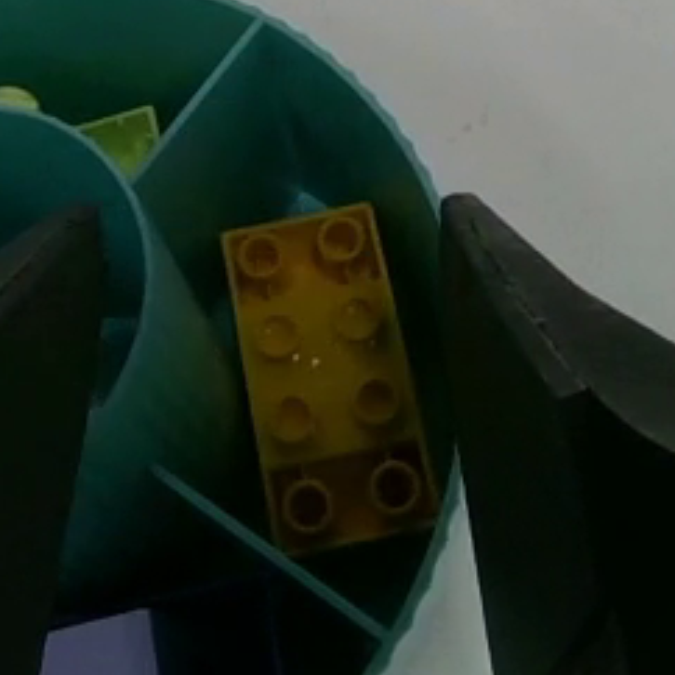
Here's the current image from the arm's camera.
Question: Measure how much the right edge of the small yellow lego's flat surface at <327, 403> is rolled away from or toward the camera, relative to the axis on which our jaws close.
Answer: 9 degrees toward the camera.

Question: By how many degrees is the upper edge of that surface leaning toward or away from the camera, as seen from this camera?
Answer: 11 degrees away from the camera.

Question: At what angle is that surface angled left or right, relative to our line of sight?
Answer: 9 degrees left.

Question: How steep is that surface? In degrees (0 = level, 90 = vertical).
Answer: 6 degrees.

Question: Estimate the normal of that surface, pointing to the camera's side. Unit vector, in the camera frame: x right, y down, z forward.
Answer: x=-0.14, y=-0.24, z=-0.96

